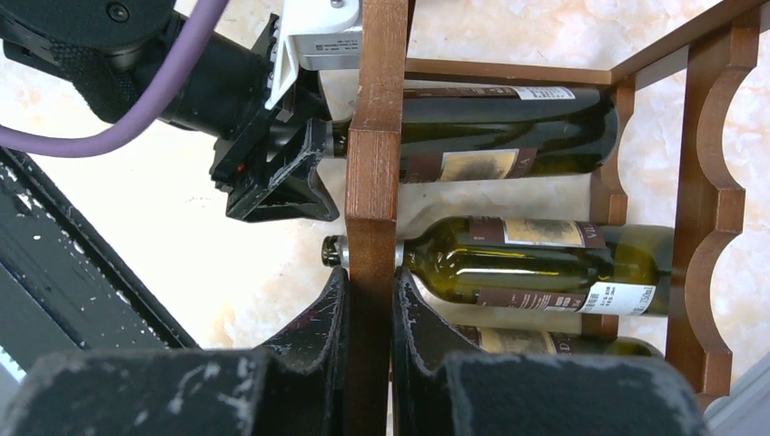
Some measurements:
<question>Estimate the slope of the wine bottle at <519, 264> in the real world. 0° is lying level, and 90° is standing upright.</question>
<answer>11°.</answer>
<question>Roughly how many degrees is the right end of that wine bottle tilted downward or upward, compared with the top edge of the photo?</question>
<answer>6° downward.</answer>
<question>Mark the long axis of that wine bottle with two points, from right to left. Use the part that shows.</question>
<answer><671, 280> and <395, 251></answer>
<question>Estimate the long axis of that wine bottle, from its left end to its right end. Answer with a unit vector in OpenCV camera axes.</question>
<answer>x=0.98, y=0.09, z=-0.18</answer>
